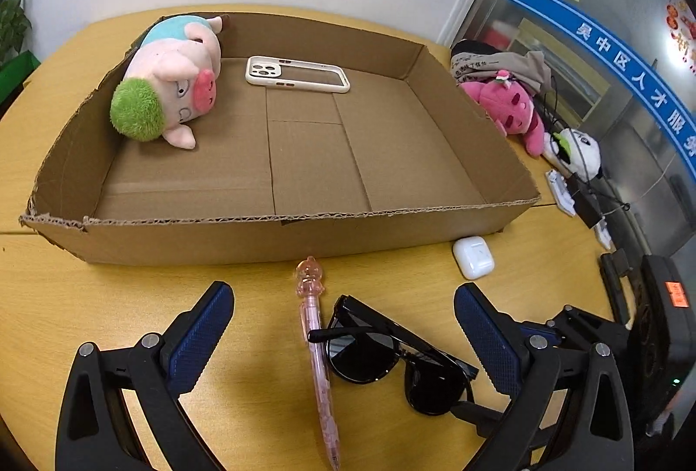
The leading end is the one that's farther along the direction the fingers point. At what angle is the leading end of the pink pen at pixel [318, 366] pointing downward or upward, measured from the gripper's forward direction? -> 42 degrees upward.
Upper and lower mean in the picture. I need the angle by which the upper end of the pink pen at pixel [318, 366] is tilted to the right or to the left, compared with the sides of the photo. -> 9 degrees to the left.
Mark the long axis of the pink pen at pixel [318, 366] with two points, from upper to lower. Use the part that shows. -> [305, 257] and [337, 470]
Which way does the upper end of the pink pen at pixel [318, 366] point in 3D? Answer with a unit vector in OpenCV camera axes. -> x=-0.16, y=-0.89, z=0.43
